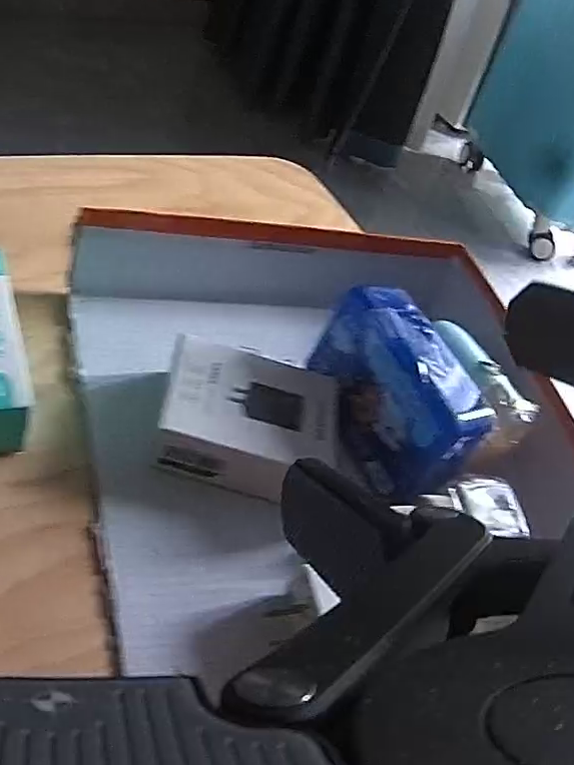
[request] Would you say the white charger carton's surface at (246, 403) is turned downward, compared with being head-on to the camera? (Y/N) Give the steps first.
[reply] Normal (right, down, forward): [0.34, -0.65, -0.68]
Result: N
